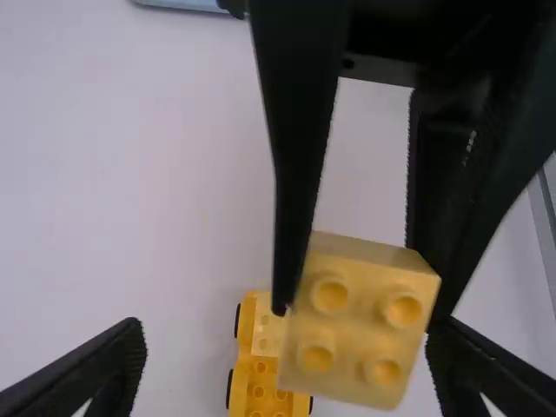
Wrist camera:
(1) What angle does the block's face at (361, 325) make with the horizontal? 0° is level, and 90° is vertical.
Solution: 32 deg.
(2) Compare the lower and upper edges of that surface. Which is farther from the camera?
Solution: Lower.
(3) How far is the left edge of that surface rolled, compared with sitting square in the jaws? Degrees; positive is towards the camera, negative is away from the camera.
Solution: -6
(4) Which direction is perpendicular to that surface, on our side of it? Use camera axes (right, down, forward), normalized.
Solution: x=-0.13, y=0.13, z=-0.98
